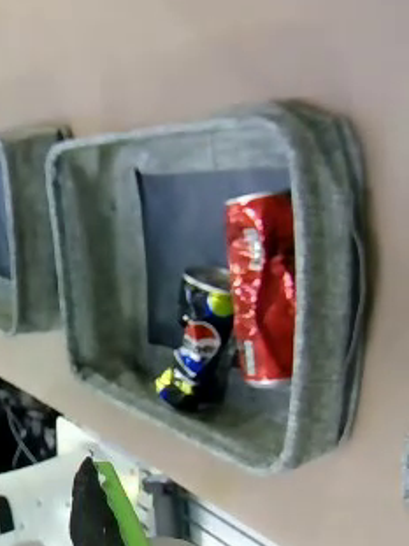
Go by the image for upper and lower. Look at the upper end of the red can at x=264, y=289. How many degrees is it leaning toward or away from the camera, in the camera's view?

1° toward

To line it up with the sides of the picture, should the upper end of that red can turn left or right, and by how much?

Turn it 3° right

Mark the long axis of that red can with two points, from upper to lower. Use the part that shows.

x=255, y=194 and x=266, y=385

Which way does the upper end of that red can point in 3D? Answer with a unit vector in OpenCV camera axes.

[-0.07, -1.00, 0.00]

